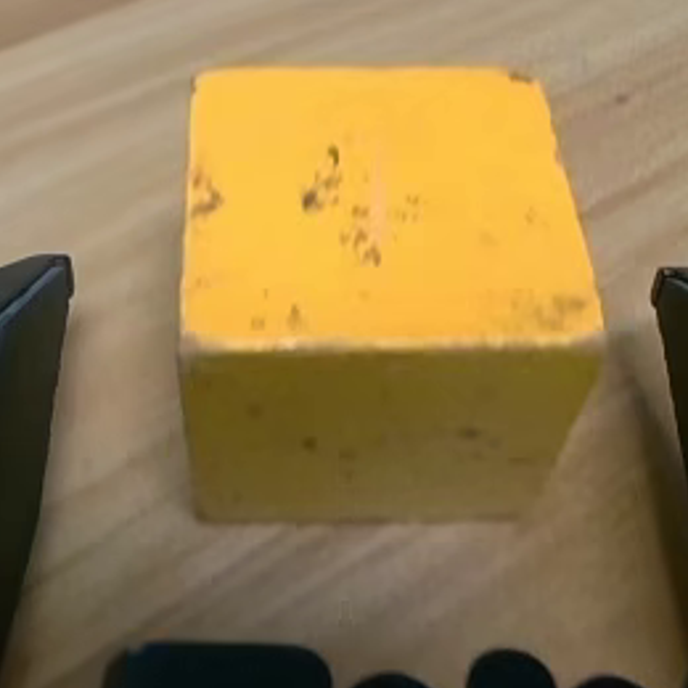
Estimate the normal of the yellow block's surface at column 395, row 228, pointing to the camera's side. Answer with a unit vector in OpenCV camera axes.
[0.07, -0.57, -0.82]
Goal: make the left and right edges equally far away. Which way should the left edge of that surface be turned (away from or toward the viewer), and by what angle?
Turn it 8° away from the viewer.
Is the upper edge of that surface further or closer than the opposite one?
Further.
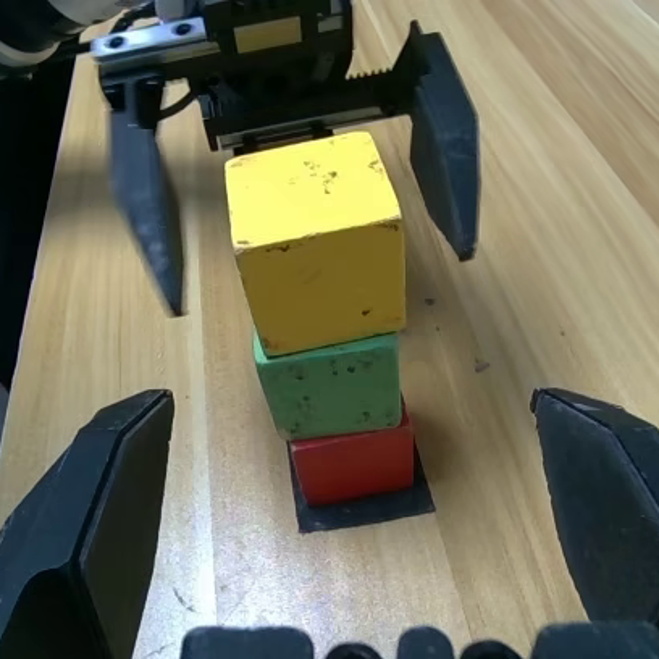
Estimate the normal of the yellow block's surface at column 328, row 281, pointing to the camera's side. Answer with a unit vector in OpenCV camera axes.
[0.15, 0.69, -0.71]
